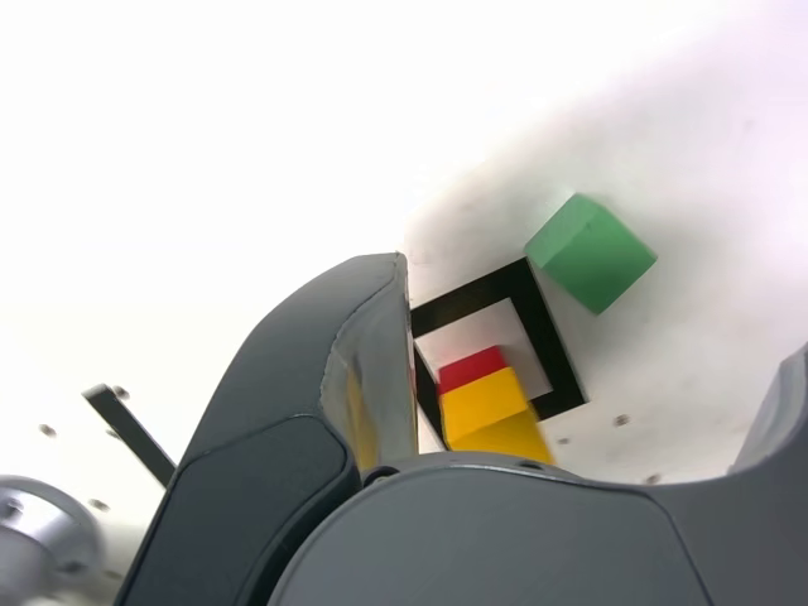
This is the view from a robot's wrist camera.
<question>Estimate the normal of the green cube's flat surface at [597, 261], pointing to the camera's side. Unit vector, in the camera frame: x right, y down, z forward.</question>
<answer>[-0.03, 0.36, -0.93]</answer>
